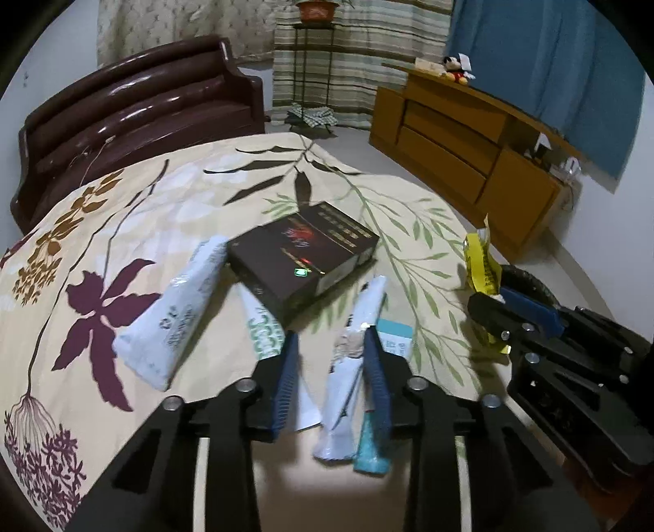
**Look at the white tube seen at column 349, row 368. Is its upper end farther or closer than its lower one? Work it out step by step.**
Ends: upper column 371, row 273; lower column 324, row 459
Axis, lower to upper (right, down, forward): [0.26, -0.69, 0.67]
Result: farther

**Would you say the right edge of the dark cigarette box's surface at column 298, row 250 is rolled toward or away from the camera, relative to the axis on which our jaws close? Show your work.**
Normal (right, down, forward): [0.21, -0.70, -0.69]
Line between the fingertips: [1.00, 0.01, 0.00]
Result: away

